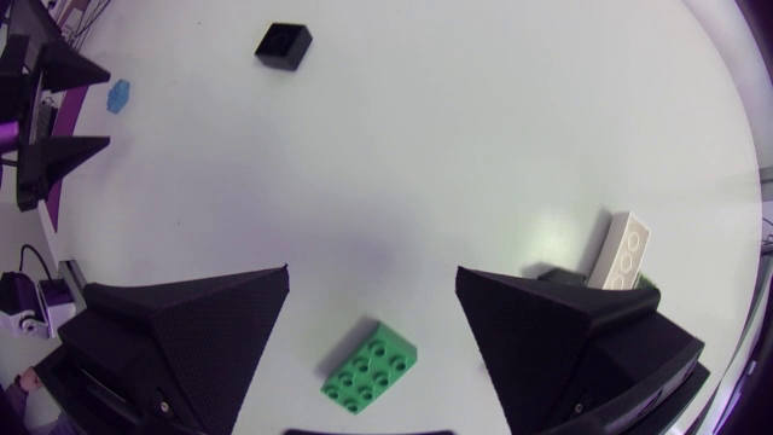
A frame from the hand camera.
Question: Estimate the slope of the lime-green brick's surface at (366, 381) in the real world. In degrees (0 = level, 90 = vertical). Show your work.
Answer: Normal (right, down, forward): (-0.09, -0.12, -0.99)
Up: (-0.09, -0.01, -1.00)
Result: 6 degrees.

